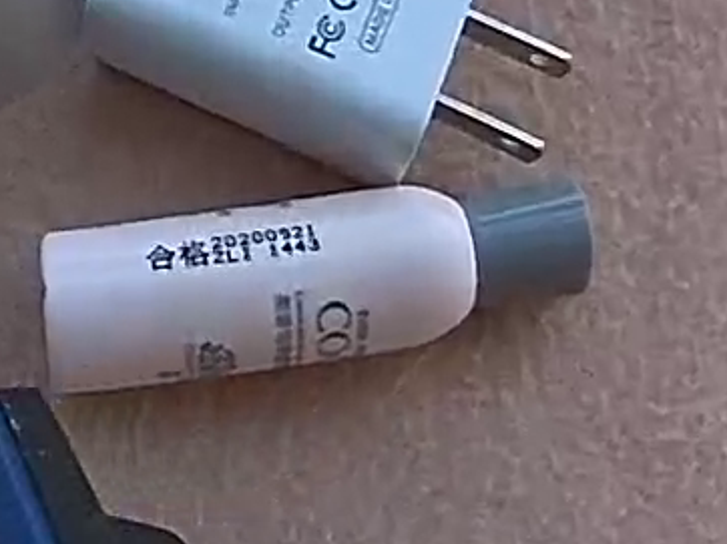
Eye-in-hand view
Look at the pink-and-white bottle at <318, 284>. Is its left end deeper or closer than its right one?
Closer.
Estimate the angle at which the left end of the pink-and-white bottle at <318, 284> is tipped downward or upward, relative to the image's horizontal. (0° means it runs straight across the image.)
Downward by 10 degrees.
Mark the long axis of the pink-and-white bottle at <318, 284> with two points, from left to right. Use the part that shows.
<41, 327> and <590, 232>
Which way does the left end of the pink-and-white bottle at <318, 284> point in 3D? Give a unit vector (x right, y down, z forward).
(-0.96, 0.15, -0.25)
